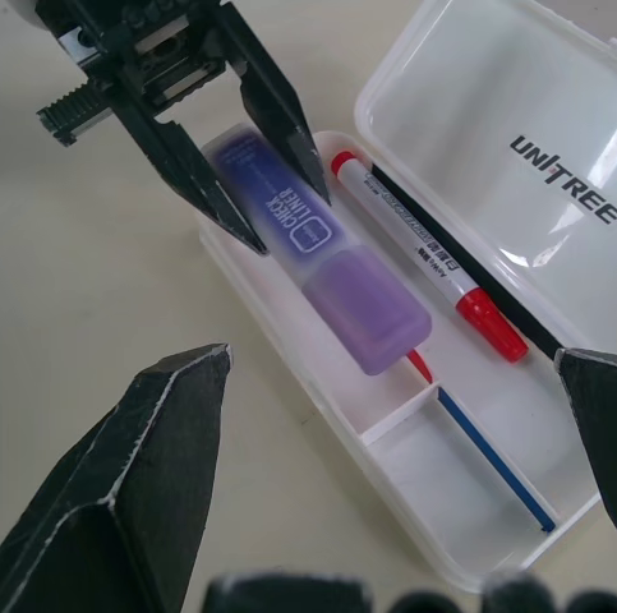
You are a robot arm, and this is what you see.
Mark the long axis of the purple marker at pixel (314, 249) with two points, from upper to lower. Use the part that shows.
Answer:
(220, 134) and (403, 356)
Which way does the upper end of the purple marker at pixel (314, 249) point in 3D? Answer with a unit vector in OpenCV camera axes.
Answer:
(-0.53, -0.71, 0.46)
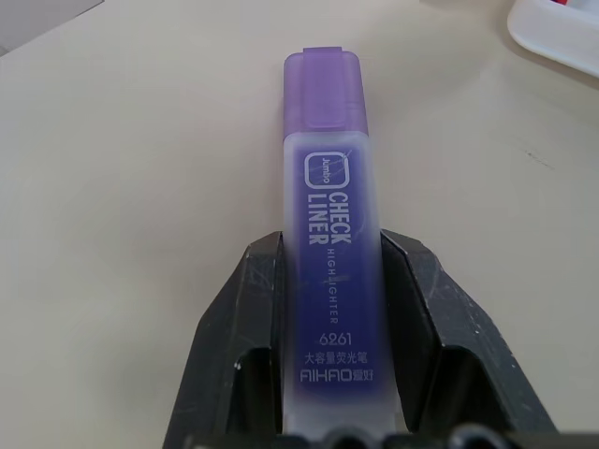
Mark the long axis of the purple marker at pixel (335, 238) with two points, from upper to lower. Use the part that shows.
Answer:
(321, 47) and (348, 437)
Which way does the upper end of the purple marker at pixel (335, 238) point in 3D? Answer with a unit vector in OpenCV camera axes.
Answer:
(-0.02, -0.91, 0.42)
